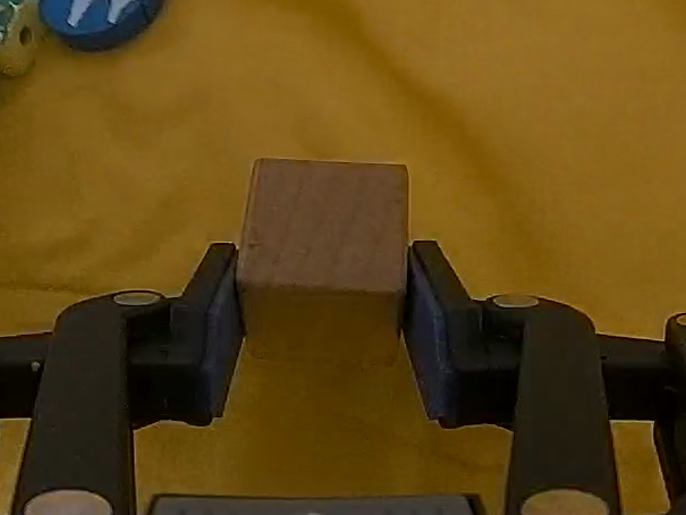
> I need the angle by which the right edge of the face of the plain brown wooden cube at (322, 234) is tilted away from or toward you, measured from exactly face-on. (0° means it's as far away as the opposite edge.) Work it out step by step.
Normal (right, down, forward): x=-0.03, y=-0.62, z=-0.79
Result: 3 degrees toward.
